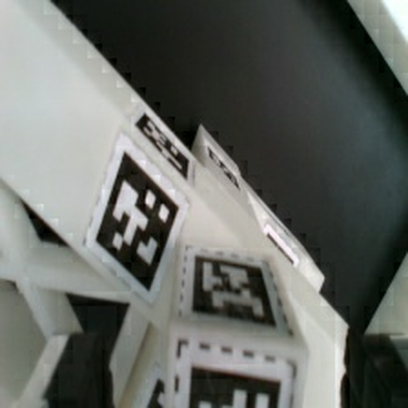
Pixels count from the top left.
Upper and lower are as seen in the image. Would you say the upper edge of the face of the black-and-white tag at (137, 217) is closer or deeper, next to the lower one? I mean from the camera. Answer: closer
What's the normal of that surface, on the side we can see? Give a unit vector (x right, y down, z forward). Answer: [0.04, 0.29, -0.96]
